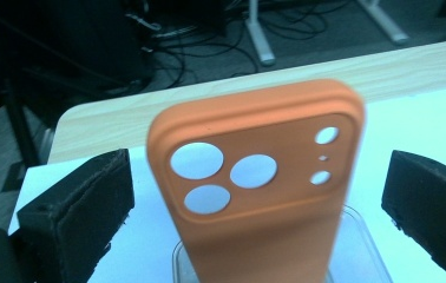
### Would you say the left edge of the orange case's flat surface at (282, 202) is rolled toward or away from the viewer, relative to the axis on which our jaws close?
Toward

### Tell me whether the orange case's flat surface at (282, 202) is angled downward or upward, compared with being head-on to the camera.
Down

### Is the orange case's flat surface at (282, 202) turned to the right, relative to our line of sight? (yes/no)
Yes

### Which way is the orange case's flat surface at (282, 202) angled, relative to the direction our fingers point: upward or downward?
Down

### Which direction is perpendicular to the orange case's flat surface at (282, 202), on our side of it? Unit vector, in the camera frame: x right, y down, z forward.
[0.13, 0.56, -0.82]

